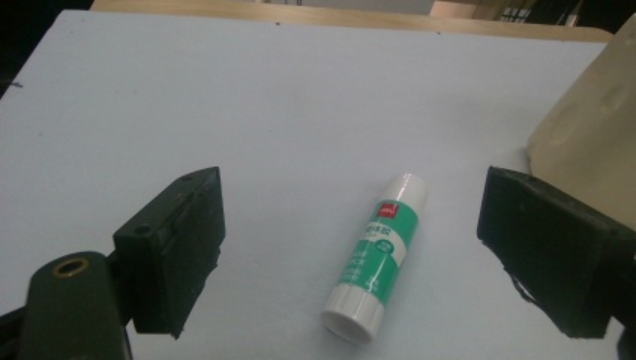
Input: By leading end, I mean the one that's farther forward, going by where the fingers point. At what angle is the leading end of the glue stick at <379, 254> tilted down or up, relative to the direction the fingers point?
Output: up by 26°
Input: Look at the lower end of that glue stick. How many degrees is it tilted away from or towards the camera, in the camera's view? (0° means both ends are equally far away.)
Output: towards by 36°
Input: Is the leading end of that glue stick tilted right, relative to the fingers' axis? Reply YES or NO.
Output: YES
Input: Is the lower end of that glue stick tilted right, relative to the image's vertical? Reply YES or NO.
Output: NO
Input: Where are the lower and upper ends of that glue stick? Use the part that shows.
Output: <342, 337> and <413, 175>
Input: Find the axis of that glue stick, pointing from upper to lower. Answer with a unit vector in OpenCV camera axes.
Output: (-0.45, 0.63, -0.63)
